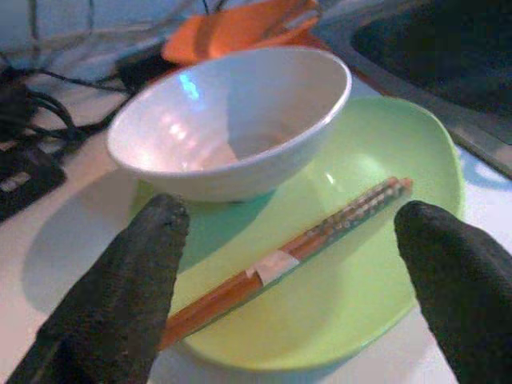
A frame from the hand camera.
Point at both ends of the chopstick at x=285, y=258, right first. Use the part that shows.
x=409, y=177 and x=155, y=342
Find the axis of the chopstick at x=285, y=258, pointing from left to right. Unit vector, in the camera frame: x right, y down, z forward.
(0.82, -0.43, 0.37)
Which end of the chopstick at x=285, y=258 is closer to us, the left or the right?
left
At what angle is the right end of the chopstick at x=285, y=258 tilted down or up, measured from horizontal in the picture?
up by 33°
